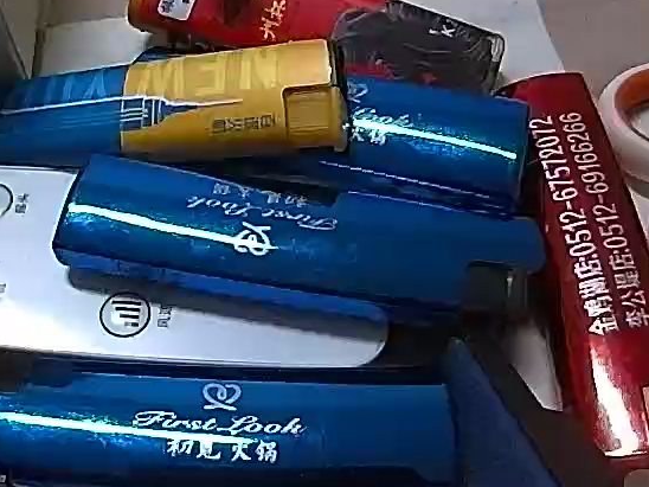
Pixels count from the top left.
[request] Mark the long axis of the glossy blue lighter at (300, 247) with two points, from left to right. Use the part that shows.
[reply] (57, 212) and (542, 275)
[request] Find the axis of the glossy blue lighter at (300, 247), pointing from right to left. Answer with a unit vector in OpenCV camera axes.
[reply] [-0.99, -0.13, 0.02]
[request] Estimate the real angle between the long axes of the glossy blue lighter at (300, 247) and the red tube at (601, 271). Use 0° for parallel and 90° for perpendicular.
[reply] 83°
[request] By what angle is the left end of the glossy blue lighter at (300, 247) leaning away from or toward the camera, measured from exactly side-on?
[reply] 3° away
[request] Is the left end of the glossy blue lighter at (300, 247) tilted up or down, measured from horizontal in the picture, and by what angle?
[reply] 7° up
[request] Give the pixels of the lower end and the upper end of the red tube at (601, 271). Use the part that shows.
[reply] (635, 475) and (547, 71)
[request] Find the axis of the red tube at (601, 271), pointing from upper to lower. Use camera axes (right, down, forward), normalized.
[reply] [0.00, 0.83, -0.55]
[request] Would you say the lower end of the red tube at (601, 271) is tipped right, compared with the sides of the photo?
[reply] Yes
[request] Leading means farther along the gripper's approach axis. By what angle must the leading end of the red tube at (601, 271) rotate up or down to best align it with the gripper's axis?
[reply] Turn it 34° down
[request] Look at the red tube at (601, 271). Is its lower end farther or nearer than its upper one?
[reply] Nearer
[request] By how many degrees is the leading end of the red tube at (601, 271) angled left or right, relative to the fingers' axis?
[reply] 8° right
